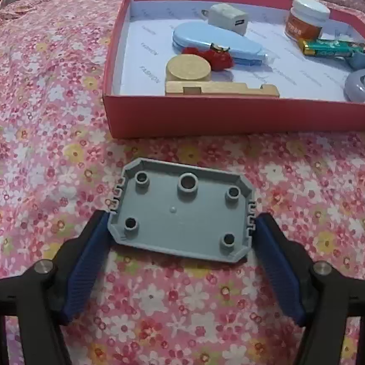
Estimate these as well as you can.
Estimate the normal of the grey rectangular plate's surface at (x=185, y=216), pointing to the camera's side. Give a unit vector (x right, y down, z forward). [0.02, -0.41, -0.91]
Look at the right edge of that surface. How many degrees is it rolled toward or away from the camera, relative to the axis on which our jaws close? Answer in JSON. {"direction": "none", "degrees": 0}
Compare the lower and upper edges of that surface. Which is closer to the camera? lower
